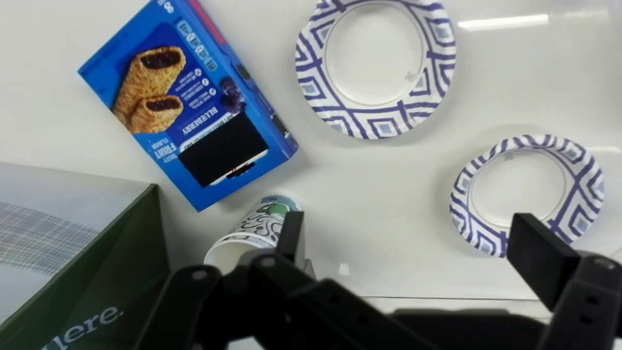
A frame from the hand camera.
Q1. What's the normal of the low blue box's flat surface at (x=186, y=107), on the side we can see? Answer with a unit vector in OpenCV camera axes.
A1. x=-0.19, y=0.42, z=-0.89

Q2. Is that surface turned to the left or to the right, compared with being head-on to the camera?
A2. left

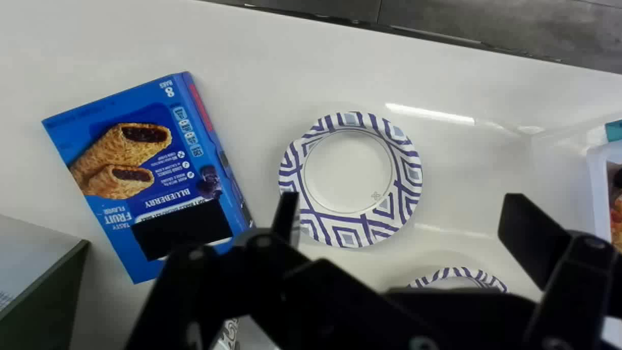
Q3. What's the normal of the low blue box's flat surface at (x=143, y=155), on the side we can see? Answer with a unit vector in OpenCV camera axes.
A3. x=-0.04, y=0.32, z=-0.95

